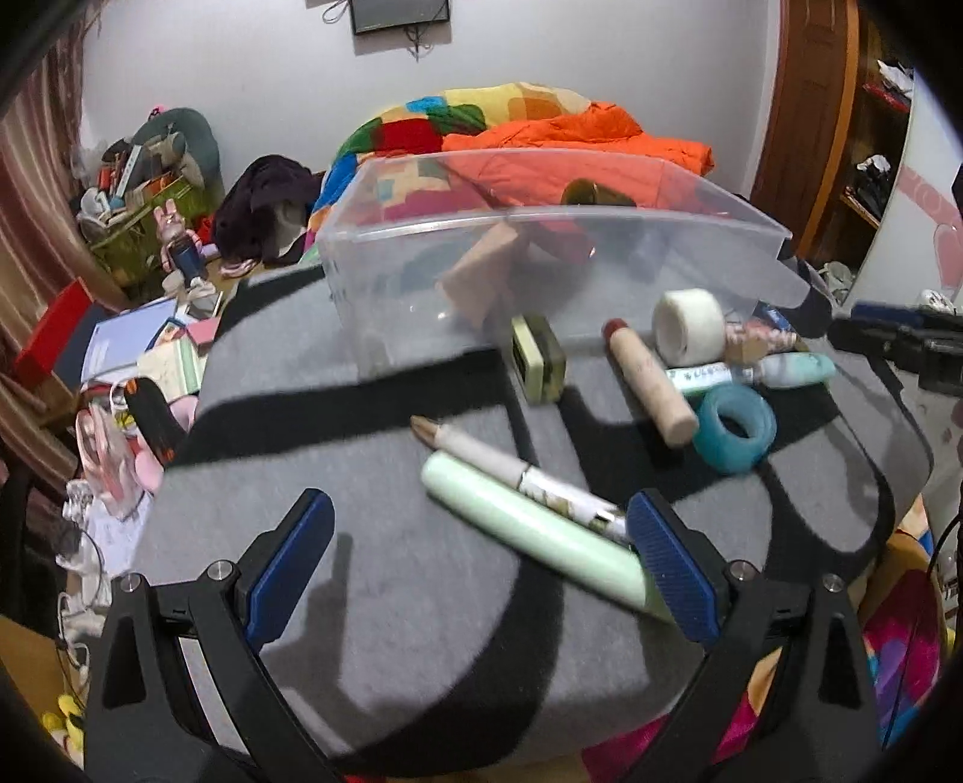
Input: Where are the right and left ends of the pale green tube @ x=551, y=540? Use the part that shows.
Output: x=679, y=606 and x=425, y=462
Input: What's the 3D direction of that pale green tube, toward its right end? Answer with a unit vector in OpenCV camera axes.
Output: [0.80, 0.40, -0.44]
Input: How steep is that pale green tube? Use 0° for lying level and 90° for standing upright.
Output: 1 degree
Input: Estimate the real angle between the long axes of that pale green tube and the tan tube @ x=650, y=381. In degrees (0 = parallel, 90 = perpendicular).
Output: 52 degrees
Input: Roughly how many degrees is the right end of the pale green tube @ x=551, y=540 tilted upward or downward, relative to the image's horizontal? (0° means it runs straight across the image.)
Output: 30 degrees downward
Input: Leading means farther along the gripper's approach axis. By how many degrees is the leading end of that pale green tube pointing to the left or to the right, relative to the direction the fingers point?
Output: 56 degrees to the left
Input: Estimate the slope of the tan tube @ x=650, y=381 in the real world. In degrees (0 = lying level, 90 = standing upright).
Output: 11 degrees
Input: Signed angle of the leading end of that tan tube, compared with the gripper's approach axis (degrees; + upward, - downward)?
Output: 21
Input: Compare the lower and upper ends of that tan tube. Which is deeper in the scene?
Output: the upper end
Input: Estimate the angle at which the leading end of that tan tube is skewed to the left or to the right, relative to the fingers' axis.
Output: 1 degree to the left
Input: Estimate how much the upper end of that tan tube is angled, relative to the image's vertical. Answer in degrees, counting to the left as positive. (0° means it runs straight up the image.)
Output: 33
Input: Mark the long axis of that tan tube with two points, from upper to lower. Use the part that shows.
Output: x=609, y=321 and x=688, y=443
